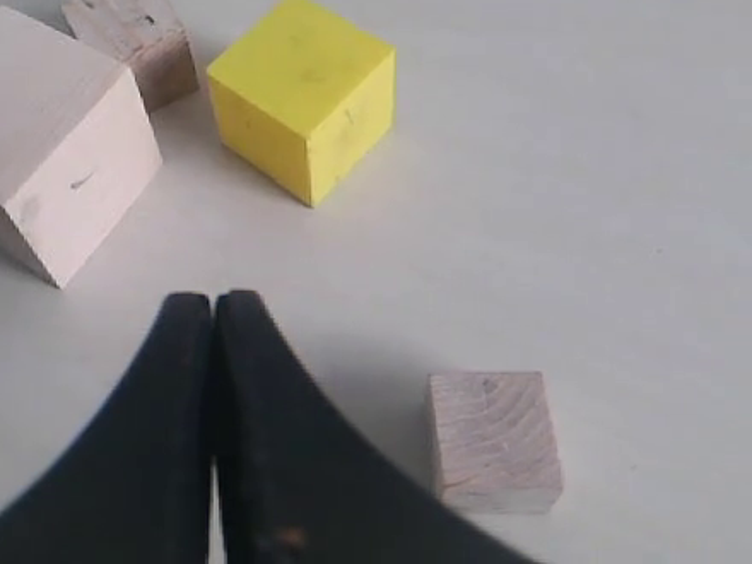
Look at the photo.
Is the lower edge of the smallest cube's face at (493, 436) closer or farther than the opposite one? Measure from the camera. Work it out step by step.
Normal (right, down, forward): x=0.00, y=-0.41, z=-0.91
Result: Closer
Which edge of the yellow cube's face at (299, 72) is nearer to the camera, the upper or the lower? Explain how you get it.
Normal (right, down, forward): x=0.00, y=-0.41, z=-0.91
Result: Lower
